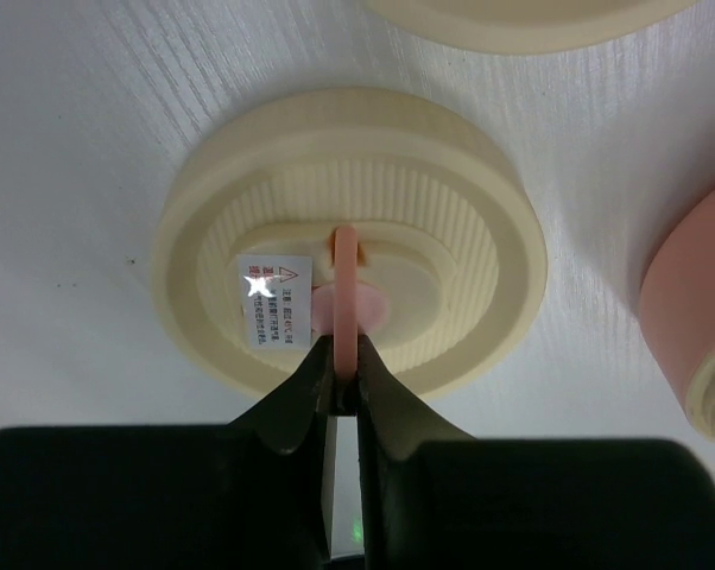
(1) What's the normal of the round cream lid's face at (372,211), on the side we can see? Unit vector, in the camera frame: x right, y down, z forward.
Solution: [0.02, 0.70, -0.72]
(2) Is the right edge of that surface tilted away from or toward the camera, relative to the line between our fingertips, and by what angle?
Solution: 0 degrees
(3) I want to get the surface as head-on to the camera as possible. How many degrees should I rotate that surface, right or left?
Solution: turn it left by 3 degrees
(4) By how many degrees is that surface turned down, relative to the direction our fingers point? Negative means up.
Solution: -6
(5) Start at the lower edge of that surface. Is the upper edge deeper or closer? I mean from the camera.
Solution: closer
